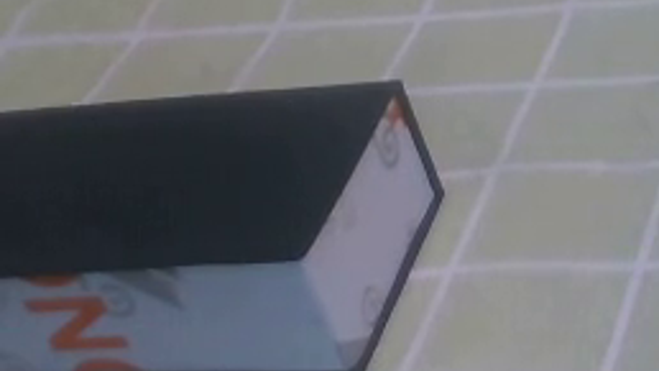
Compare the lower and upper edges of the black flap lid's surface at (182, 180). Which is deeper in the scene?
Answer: The upper edge.
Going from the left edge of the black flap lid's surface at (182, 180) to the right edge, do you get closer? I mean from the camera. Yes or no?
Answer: Yes.
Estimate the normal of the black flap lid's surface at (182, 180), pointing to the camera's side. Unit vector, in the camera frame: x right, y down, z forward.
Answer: (-0.34, -0.76, -0.56)
